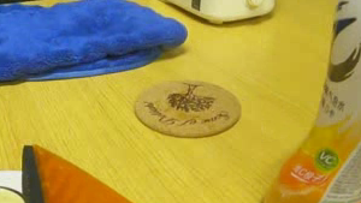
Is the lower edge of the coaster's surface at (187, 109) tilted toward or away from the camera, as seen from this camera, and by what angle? toward the camera by 54°
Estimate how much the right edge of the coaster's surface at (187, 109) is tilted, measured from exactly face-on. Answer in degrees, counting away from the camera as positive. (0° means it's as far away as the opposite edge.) 6
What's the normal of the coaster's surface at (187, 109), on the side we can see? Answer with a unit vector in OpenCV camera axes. (0.05, -0.83, -0.56)
